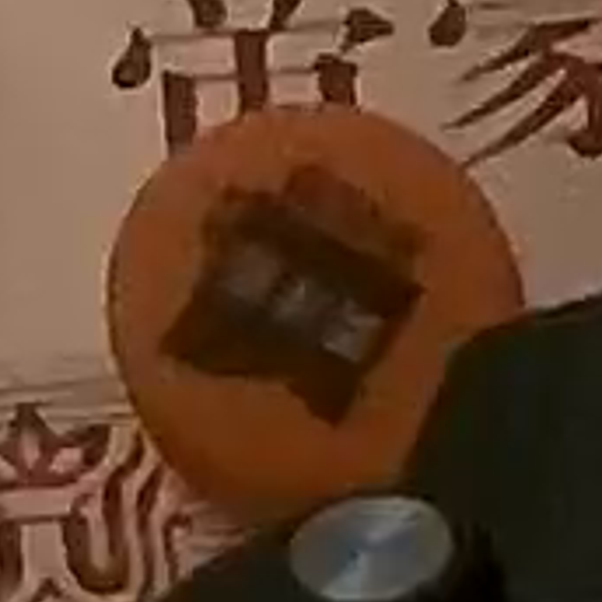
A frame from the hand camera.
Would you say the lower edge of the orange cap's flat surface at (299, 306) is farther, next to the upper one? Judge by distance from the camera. no
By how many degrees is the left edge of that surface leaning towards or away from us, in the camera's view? away by 4 degrees
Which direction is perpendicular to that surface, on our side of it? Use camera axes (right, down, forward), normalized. x=-0.06, y=-0.31, z=-0.95
